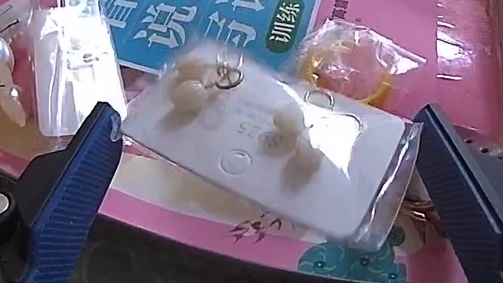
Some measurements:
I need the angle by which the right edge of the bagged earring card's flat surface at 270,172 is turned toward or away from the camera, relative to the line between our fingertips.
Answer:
toward by 9 degrees
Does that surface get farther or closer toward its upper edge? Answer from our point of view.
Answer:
farther
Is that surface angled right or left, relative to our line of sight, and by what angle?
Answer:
left by 9 degrees
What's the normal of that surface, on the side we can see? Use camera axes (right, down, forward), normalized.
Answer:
x=-0.17, y=-0.51, z=-0.84
